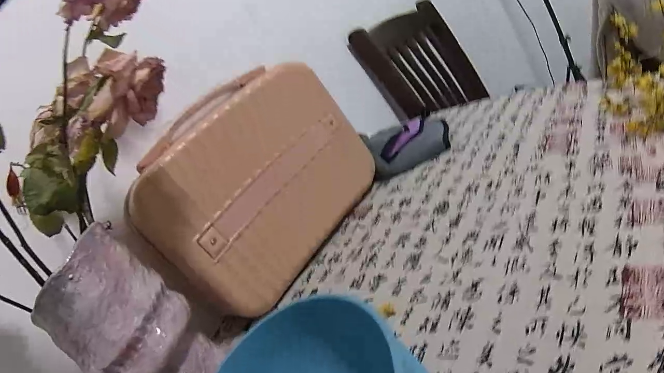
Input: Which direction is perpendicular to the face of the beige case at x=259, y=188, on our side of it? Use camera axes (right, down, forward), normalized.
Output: x=0.60, y=-0.15, z=-0.79
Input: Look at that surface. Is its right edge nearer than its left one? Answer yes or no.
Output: No
